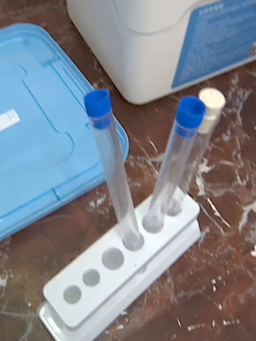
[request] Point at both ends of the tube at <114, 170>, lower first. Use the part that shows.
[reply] <133, 251> and <95, 90>
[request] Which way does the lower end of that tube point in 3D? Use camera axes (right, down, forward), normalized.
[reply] (0.17, 0.75, 0.64)
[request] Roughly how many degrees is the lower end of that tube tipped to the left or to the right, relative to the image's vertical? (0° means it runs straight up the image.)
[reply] 13 deg right.
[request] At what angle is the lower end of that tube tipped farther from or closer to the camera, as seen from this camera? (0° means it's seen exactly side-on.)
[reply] 41 deg farther.
